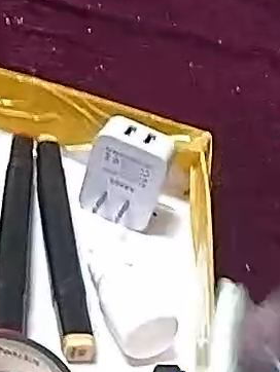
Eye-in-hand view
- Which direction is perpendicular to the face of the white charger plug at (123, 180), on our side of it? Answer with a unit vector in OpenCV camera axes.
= x=-0.27, y=0.44, z=-0.86
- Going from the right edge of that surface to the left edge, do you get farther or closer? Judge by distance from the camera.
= Farther.
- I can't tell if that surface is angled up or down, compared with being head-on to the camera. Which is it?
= Down.
